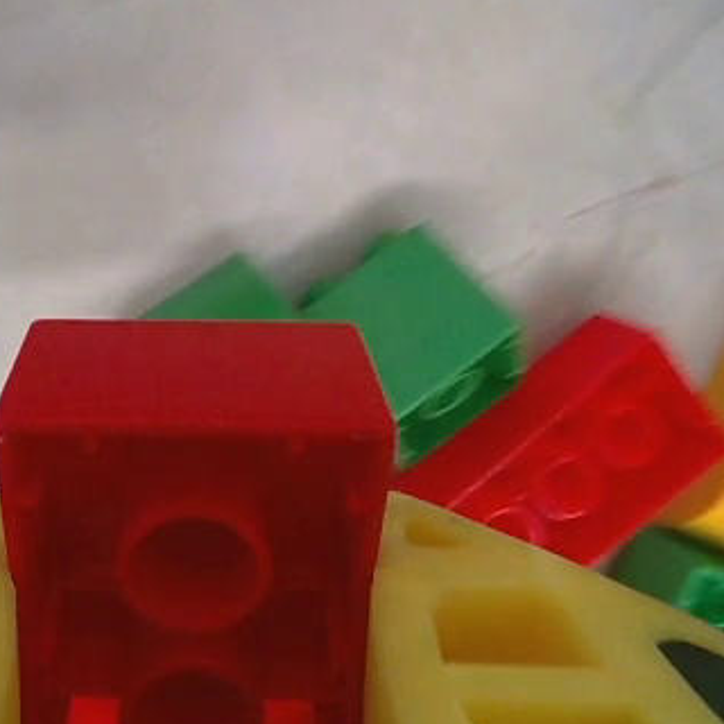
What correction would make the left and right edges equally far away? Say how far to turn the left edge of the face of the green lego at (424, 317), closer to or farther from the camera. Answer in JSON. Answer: {"turn": "closer", "degrees": 6}
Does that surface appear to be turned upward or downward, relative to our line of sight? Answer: Up
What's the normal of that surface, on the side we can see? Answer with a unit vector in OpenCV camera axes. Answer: (-0.16, -0.37, -0.91)
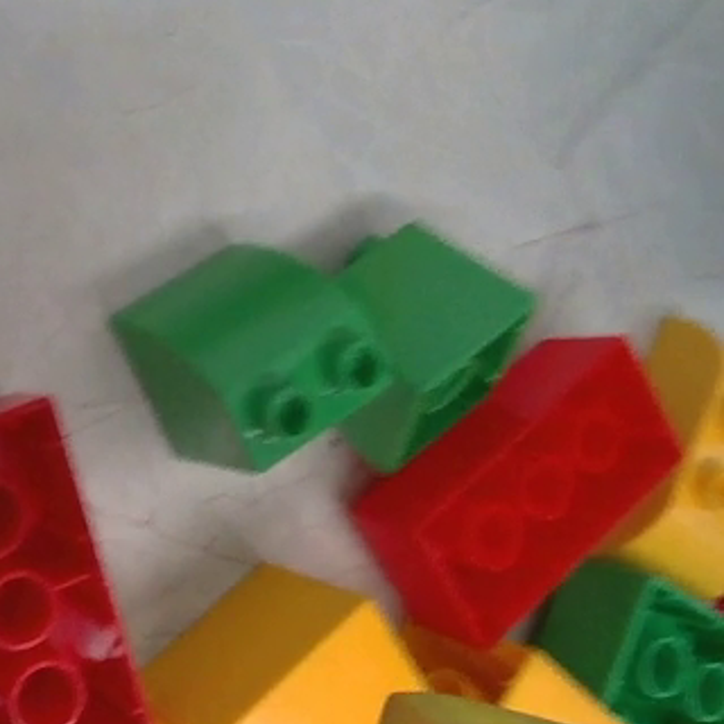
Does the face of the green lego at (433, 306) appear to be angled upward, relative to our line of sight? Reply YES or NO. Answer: YES
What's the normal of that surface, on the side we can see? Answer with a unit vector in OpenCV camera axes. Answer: (0.15, -0.61, -0.78)
